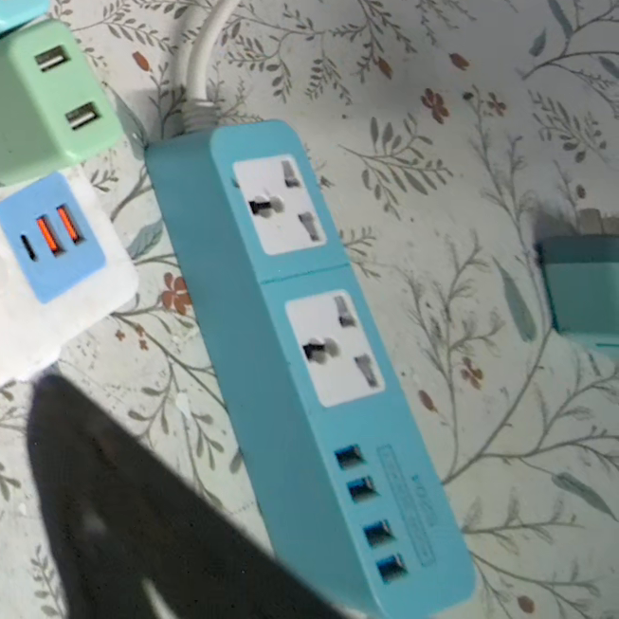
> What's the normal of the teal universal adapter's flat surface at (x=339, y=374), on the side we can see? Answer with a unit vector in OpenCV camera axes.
[0.80, -0.10, -0.60]
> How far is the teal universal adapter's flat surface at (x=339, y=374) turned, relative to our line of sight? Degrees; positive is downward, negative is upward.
-5
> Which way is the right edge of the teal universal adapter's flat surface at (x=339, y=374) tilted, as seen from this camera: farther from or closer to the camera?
Farther from the camera
